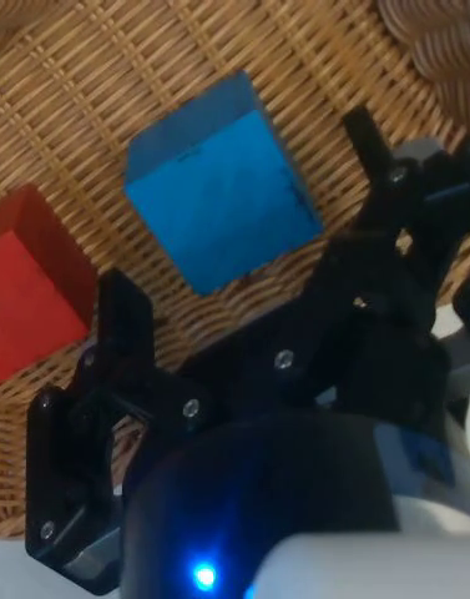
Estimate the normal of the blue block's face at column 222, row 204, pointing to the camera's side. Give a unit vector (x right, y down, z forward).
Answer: x=0.04, y=0.53, z=-0.84
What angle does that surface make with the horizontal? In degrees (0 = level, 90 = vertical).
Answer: 1°
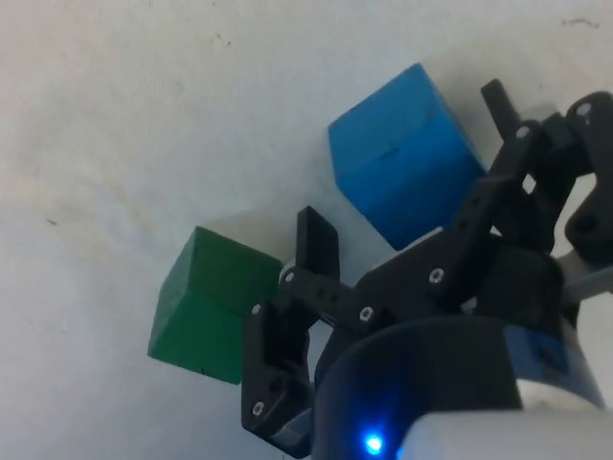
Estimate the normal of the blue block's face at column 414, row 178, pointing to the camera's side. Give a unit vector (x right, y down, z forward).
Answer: x=0.03, y=0.57, z=-0.82
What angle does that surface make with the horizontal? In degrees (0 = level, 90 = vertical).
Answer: 3°
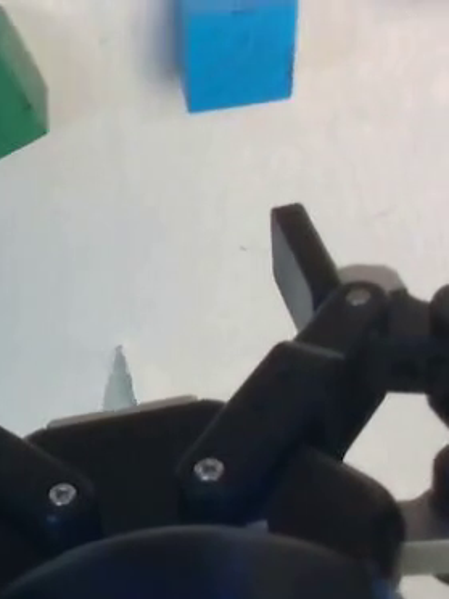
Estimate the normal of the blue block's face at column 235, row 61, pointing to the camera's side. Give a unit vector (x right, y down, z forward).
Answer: x=0.15, y=0.65, z=-0.75
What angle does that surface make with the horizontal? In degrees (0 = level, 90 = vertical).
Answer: 2°
